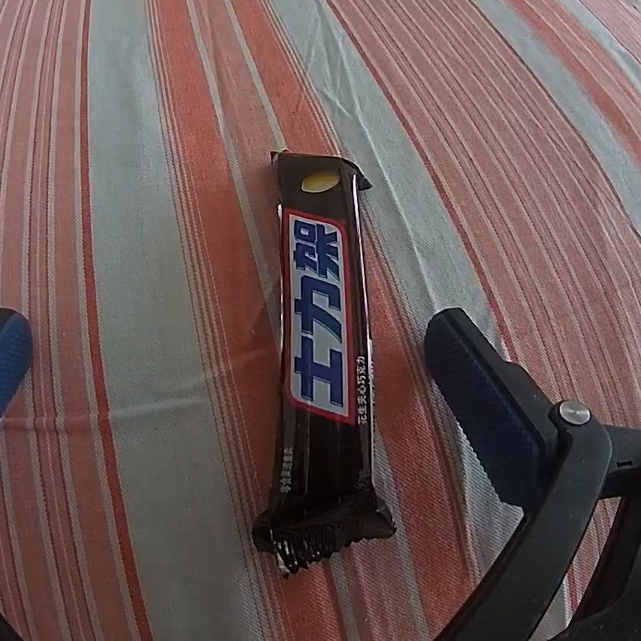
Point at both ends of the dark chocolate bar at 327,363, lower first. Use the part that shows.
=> 327,572 and 312,150
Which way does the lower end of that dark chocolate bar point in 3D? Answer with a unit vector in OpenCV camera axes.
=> [0.06, 0.97, -0.25]
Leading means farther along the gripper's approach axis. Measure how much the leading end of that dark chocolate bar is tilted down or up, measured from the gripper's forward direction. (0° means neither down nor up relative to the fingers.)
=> 43 deg up
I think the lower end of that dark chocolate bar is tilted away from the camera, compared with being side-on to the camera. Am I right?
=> no
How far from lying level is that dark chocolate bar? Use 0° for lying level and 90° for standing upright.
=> 3 deg
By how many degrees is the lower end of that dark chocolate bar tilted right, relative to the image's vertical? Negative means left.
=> 2
